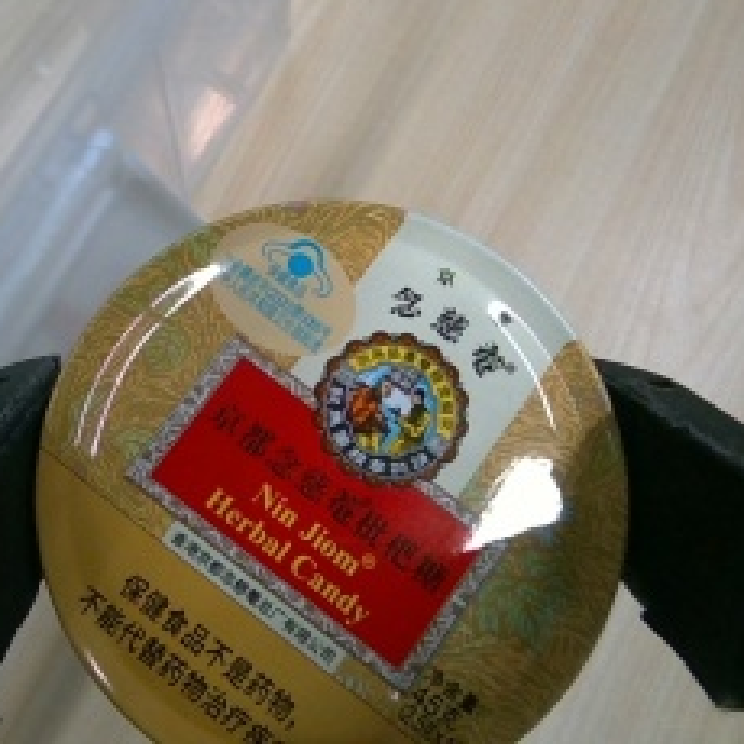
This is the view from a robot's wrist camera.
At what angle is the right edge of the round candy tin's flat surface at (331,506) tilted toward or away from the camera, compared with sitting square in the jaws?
toward the camera by 1°
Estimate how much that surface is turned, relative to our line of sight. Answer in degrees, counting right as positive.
5
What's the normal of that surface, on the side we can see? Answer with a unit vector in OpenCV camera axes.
x=0.15, y=-0.05, z=-0.99
